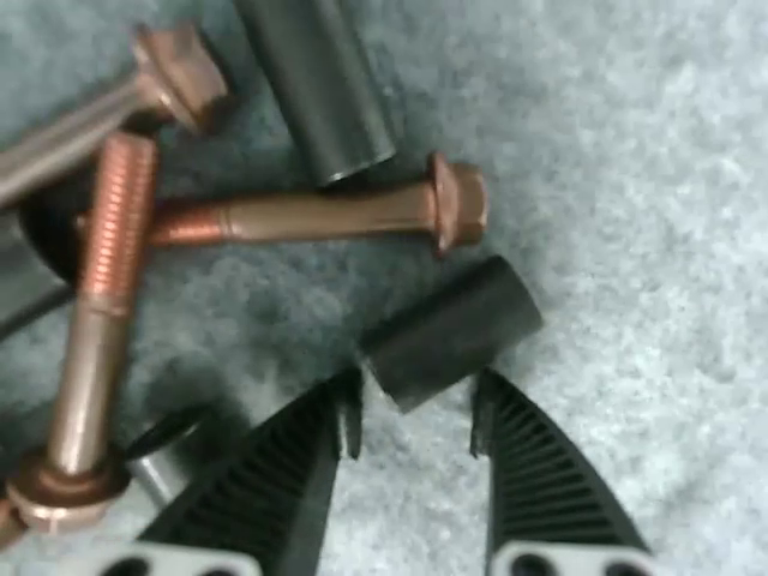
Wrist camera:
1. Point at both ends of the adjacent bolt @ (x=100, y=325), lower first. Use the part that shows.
(x=62, y=532) and (x=137, y=136)
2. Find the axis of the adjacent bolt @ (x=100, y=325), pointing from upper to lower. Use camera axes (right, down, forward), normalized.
[-0.30, 0.93, 0.24]
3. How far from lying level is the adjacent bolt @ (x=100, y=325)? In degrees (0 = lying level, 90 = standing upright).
5°
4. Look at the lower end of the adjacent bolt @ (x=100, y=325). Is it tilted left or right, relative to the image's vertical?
Left
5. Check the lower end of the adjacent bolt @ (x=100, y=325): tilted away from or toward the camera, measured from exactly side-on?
Away
